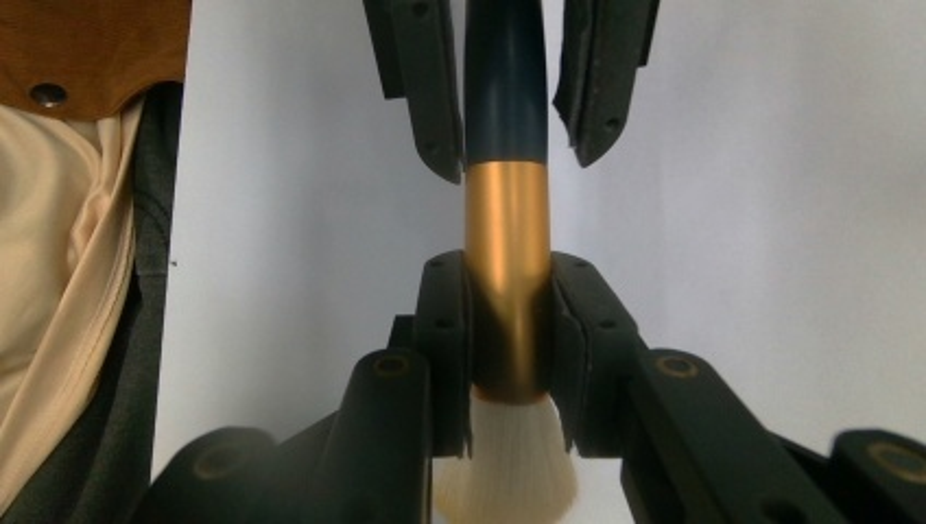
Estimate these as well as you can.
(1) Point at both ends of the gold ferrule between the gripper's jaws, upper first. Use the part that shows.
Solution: (x=505, y=161) and (x=513, y=402)
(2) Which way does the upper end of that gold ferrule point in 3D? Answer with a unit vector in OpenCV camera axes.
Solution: x=-0.03, y=-1.00, z=0.06
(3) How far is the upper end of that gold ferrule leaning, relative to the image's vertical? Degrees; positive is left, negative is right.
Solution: 2
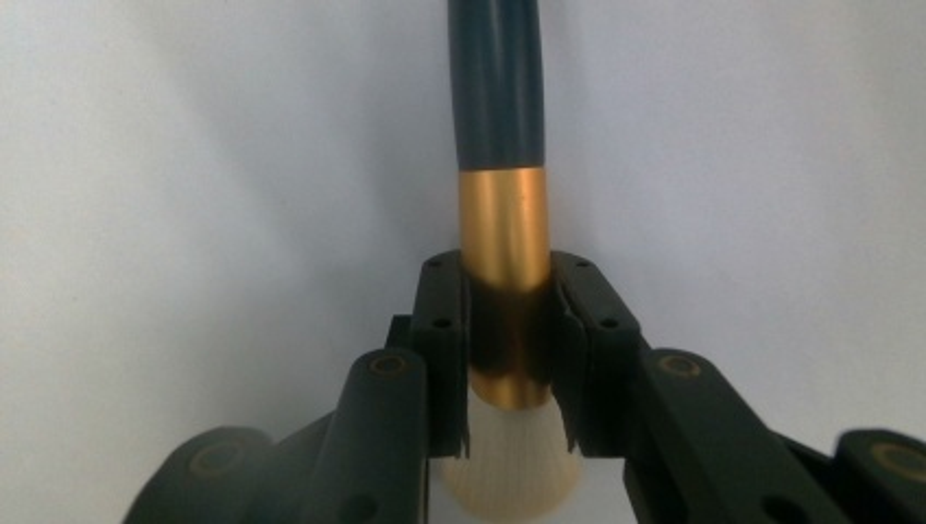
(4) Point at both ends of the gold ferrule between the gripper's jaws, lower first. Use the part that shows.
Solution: (x=510, y=409) and (x=500, y=169)
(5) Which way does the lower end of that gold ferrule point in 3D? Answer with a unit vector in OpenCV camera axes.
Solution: x=0.05, y=0.99, z=0.14
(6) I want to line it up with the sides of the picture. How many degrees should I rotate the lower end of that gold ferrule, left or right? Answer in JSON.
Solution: {"turn": "left", "degrees": 2}
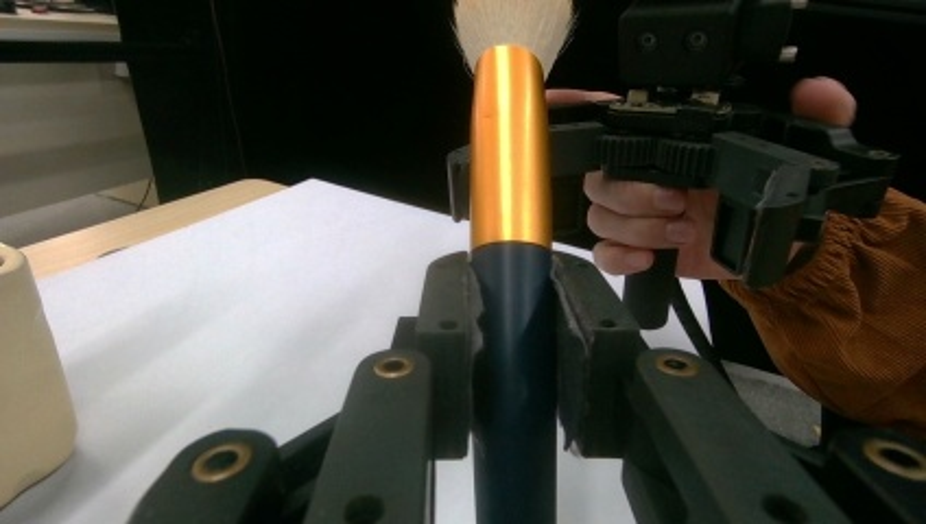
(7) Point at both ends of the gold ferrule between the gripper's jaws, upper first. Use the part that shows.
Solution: (x=505, y=45) and (x=517, y=247)
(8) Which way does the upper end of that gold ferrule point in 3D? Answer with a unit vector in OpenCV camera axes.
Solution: x=-0.03, y=-0.98, z=0.21
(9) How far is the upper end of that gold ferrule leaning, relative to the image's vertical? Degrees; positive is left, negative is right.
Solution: 3
